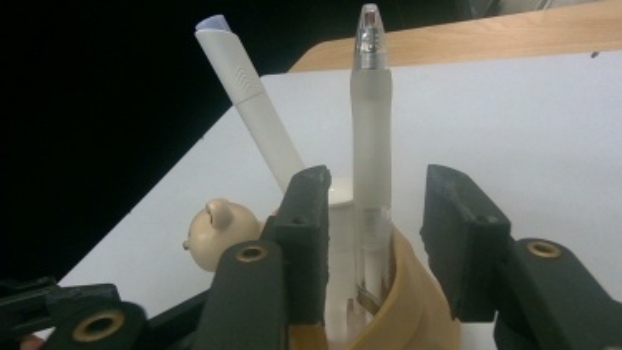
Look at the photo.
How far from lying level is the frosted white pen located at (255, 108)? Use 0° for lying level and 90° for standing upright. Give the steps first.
Ends: upper (208, 18); lower (296, 185)
Axis, lower to upper (right, down, forward): (-0.45, -0.87, -0.19)
Up: (-0.51, -0.65, -0.56)
Result: 65 deg
